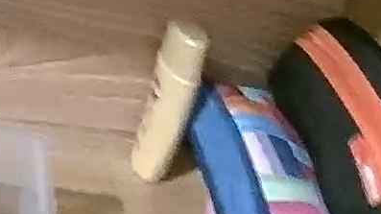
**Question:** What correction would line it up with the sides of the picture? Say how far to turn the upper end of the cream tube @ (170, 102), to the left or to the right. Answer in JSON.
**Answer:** {"turn": "left", "degrees": 16}

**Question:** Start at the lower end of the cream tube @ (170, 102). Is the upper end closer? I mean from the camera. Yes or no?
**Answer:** Yes.

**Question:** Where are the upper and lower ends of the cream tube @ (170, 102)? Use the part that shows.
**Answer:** (191, 22) and (144, 180)

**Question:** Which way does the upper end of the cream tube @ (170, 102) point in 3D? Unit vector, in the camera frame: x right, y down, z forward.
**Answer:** [0.30, -0.84, -0.46]

